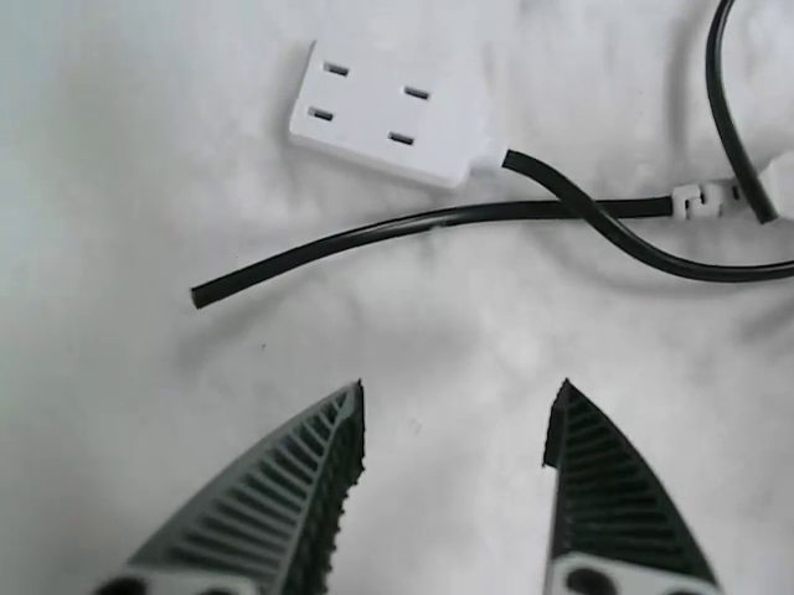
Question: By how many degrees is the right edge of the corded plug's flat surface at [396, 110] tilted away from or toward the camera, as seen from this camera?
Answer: 7 deg toward the camera.

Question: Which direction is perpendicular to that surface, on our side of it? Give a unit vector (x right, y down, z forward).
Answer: (-0.12, 0.06, -0.99)

